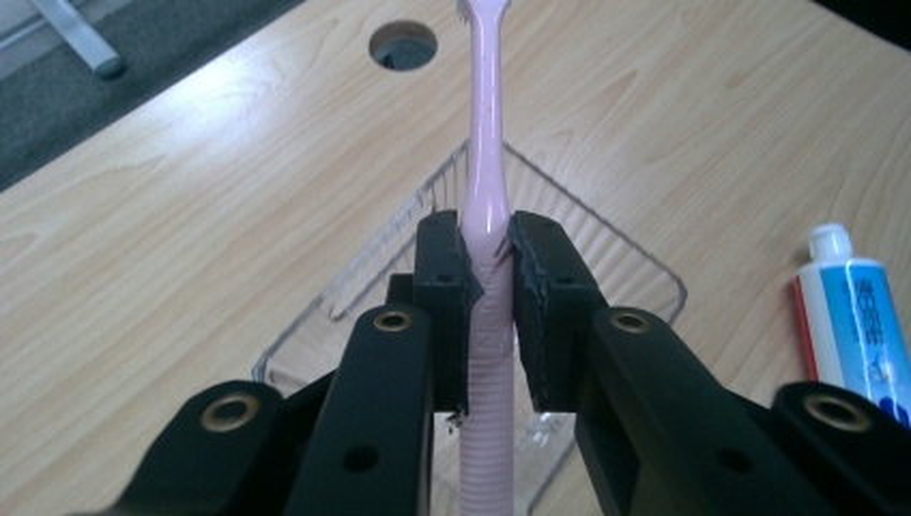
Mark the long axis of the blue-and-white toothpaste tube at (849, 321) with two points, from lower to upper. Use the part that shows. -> (879, 425) and (823, 226)
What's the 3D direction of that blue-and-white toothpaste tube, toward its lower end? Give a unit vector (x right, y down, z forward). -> (-0.06, 0.92, -0.38)
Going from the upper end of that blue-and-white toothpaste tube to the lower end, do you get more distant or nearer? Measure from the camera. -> nearer
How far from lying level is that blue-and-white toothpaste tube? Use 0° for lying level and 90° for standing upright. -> 0 degrees
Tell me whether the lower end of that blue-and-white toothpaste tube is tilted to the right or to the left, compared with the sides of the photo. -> right
